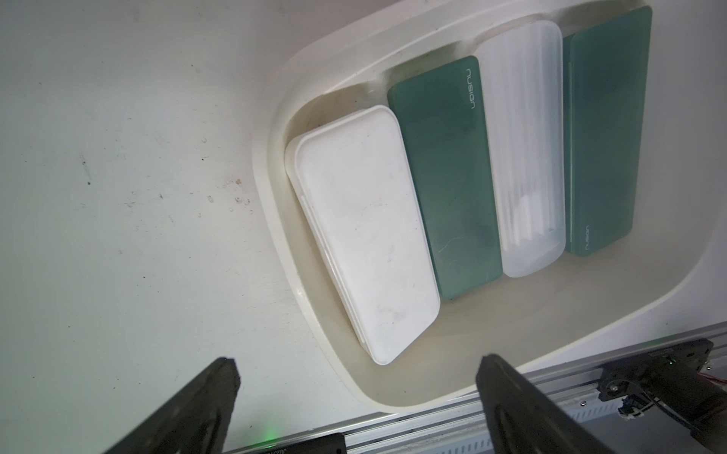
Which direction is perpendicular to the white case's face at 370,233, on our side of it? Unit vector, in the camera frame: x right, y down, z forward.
(0.34, 0.27, -0.90)
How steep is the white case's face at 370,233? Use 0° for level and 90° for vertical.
10°
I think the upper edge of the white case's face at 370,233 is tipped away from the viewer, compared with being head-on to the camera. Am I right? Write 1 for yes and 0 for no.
0
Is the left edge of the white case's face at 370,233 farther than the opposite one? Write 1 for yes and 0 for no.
0
